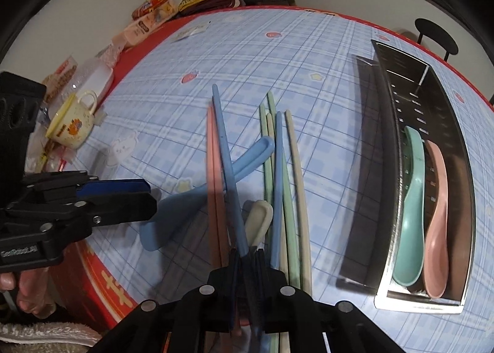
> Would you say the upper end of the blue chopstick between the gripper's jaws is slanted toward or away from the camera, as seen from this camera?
Away from the camera.
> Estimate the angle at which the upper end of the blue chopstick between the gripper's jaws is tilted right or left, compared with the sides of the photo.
Left by 10°.
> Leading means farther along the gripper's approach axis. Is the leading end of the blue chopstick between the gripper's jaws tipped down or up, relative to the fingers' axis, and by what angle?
Up by 54°.
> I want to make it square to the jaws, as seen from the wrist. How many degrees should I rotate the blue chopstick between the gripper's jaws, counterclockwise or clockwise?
Turn it clockwise by 13°.
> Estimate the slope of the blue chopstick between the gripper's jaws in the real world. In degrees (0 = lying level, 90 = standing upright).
3°.
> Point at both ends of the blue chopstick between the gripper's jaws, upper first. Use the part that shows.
<214, 84> and <244, 256>
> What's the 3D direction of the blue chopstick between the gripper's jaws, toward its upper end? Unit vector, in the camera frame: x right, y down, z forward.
(-0.19, -0.85, 0.48)
